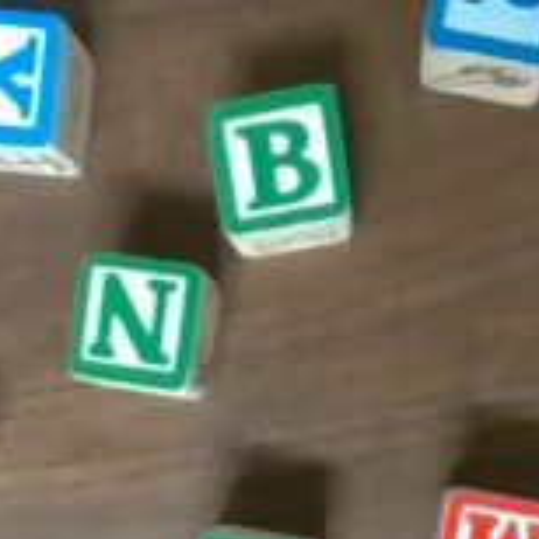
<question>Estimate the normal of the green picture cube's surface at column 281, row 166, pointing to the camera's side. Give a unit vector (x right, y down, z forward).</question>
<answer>[-0.09, -0.13, -0.99]</answer>
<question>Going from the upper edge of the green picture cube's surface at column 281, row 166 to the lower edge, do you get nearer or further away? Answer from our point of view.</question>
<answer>nearer</answer>
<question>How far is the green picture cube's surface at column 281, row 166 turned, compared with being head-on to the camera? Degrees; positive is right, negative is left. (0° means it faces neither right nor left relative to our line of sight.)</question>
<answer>-5</answer>
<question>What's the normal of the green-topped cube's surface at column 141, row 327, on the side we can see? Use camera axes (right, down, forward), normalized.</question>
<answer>[-0.10, -0.15, -0.98]</answer>
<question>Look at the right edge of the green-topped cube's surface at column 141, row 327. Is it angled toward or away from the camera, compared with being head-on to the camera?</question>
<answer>toward the camera</answer>
